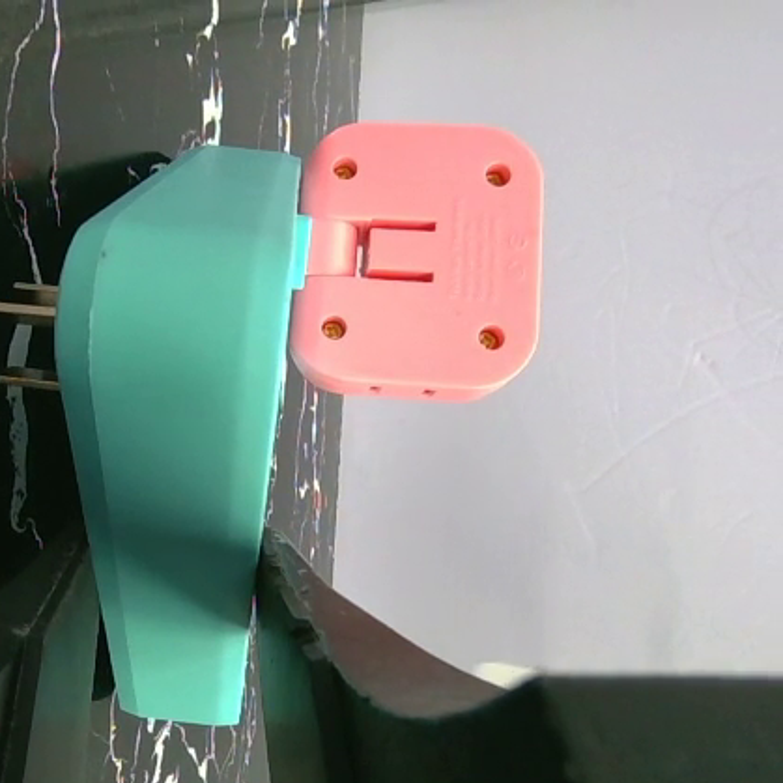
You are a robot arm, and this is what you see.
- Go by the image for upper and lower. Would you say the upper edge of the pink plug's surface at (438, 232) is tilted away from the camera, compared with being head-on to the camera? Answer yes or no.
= Yes.
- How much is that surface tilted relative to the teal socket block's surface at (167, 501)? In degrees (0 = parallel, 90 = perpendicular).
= 52°.
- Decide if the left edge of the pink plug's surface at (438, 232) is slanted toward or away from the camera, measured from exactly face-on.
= Toward.
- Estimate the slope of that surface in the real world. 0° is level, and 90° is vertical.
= 77°.
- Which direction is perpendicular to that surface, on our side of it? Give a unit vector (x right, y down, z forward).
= (0.12, -0.22, -0.97)
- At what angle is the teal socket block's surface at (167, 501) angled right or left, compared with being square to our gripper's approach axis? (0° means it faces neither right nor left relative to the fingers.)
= 7° left.
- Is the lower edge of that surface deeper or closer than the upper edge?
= Deeper.
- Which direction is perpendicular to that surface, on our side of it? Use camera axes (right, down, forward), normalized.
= (0.08, 0.63, -0.77)
